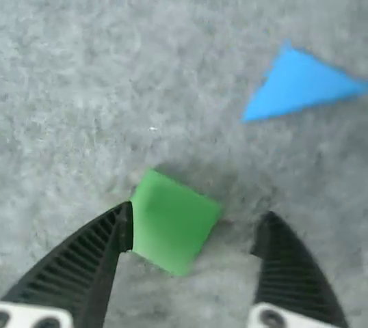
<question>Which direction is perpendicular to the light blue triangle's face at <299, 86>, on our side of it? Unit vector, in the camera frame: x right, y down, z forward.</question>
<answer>(-0.12, 0.07, -0.99)</answer>
